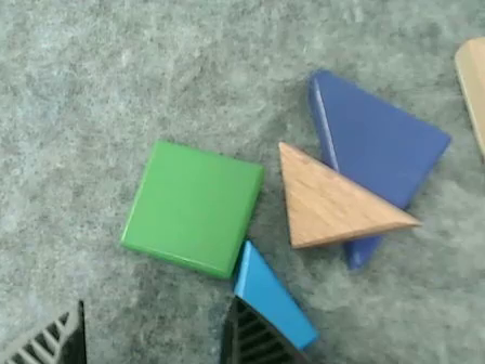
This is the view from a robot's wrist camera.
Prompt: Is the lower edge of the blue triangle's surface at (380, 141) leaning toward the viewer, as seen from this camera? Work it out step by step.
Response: Normal (right, down, forward): x=0.12, y=-0.31, z=-0.94
Result: yes

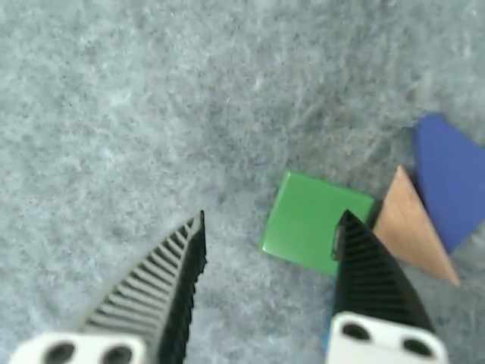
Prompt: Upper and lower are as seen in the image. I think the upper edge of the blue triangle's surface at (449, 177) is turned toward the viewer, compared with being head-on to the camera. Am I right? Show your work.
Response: Normal (right, down, forward): x=-0.06, y=0.20, z=-0.98
Result: yes

